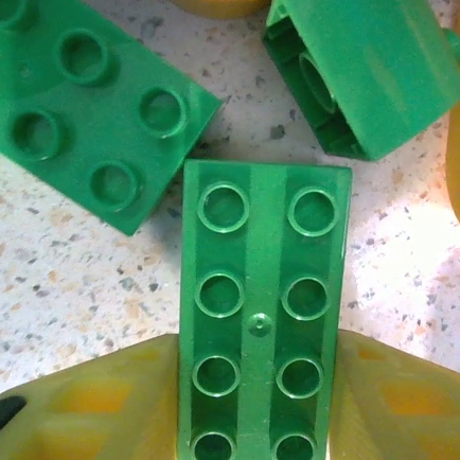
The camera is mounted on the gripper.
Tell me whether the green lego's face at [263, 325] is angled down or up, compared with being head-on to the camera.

down

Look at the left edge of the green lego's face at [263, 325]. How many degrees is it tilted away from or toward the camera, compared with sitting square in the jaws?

3° toward

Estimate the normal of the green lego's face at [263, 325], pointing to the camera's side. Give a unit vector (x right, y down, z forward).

[-0.01, 0.22, -0.97]

